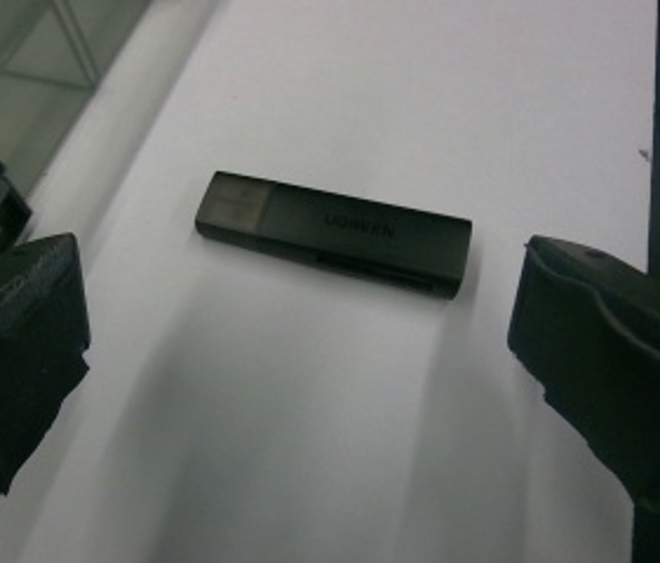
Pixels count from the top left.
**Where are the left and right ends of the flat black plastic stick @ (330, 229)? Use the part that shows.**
(199, 199) and (467, 261)

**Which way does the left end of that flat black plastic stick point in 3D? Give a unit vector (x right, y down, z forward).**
x=-0.97, y=-0.24, z=0.09

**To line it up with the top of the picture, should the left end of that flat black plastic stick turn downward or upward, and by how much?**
Turn it 13° down.

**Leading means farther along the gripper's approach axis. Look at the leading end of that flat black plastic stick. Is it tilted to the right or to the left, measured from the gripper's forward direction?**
Left.

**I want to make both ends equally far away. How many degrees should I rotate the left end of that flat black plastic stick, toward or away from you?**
Turn it 7° toward me.

